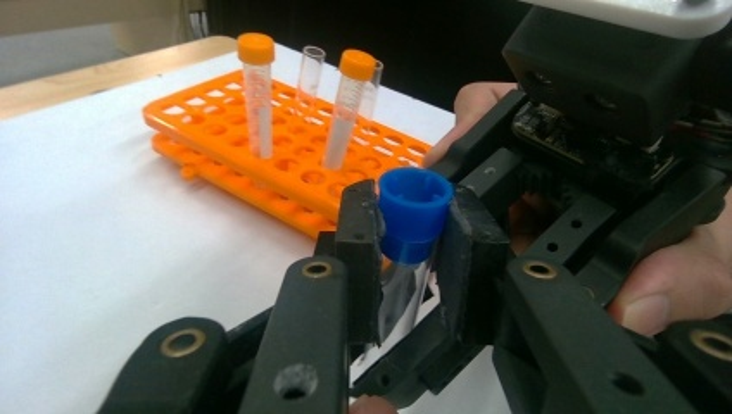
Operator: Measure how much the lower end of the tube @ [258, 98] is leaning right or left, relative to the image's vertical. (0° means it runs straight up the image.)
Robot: 3 deg right
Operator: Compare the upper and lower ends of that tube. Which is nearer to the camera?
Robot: upper
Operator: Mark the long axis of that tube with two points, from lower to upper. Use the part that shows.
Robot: [261, 157] and [255, 33]
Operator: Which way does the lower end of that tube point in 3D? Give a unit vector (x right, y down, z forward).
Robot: (-0.15, 0.70, 0.70)
